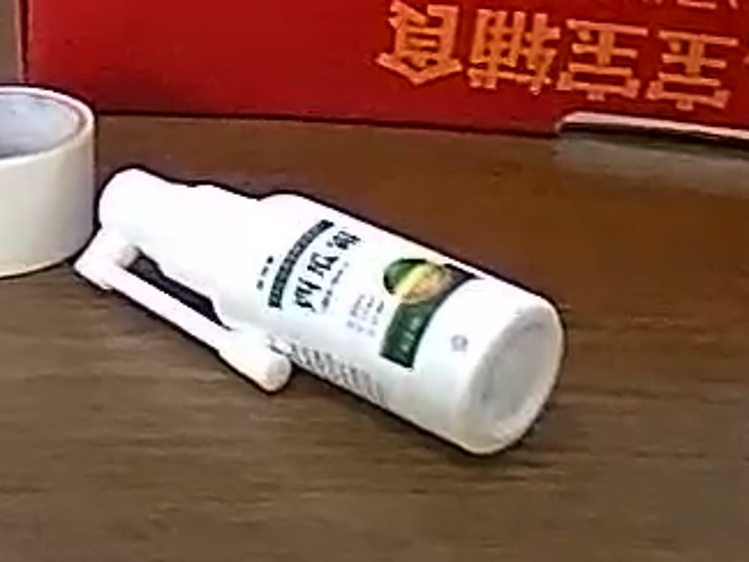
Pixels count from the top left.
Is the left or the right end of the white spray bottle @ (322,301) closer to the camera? The right end
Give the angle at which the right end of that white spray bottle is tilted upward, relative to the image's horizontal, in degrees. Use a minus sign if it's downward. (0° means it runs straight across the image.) -21
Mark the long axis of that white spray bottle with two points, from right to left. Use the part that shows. (550,391) and (92,218)
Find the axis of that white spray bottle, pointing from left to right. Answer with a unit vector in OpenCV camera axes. (0.75, 0.28, -0.60)
